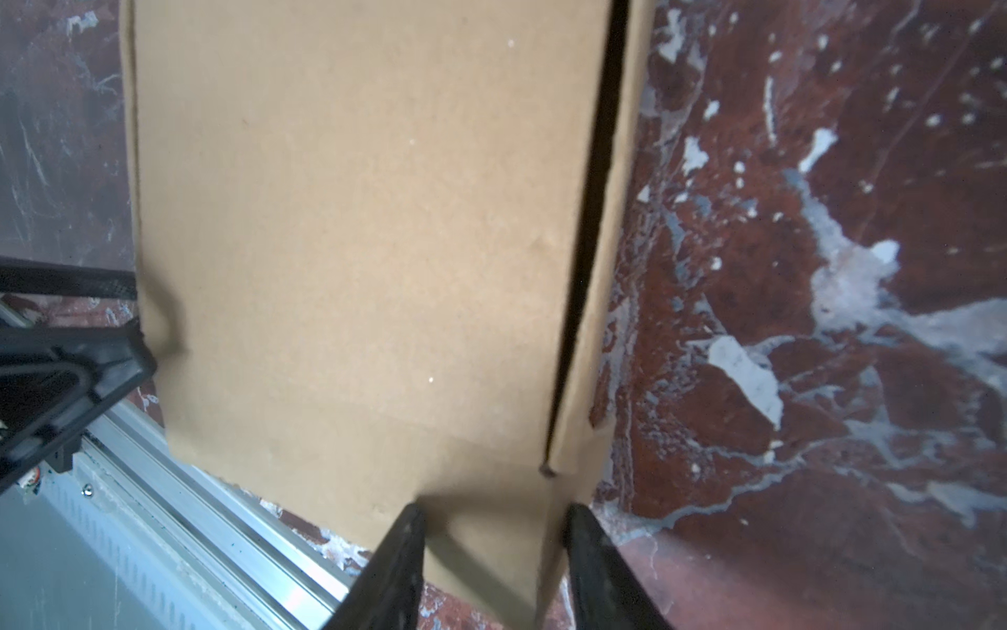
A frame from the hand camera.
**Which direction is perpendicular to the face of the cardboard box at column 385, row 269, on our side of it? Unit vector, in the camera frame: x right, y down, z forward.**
(-0.32, 0.13, -0.94)

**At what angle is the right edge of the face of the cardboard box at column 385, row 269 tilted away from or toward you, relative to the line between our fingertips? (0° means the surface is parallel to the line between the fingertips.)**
Toward me by 21°.

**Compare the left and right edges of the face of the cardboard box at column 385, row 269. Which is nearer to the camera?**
The right edge.

